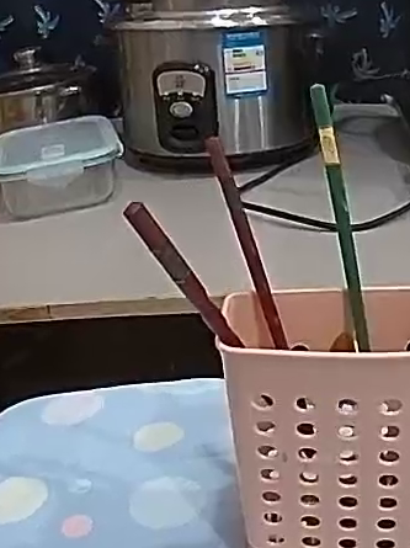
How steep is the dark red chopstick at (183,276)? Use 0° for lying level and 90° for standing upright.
64°.
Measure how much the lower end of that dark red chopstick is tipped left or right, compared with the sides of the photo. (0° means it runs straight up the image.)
36° right.
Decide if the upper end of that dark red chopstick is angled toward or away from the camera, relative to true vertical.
Toward the camera.
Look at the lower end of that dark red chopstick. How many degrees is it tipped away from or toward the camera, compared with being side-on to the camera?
33° away from the camera.
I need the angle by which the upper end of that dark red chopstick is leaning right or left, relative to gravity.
23° left.
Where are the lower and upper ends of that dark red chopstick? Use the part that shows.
(236,350) and (129,203)
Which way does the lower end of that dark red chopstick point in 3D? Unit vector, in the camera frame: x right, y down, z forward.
x=0.48, y=0.69, z=0.55
